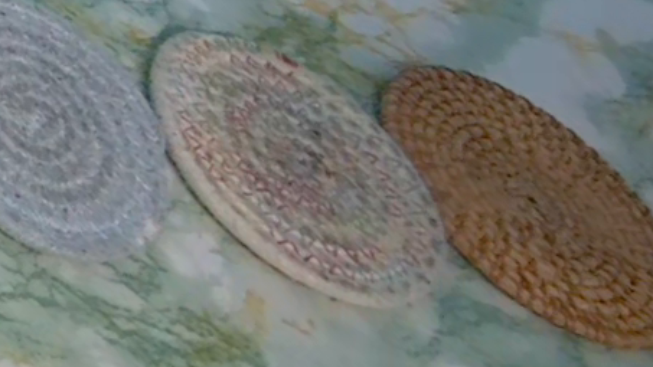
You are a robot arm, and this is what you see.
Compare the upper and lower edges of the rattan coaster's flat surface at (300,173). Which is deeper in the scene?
The upper edge
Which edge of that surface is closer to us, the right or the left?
The left edge
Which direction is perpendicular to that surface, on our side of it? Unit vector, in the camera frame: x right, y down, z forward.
x=0.66, y=-0.46, z=-0.60
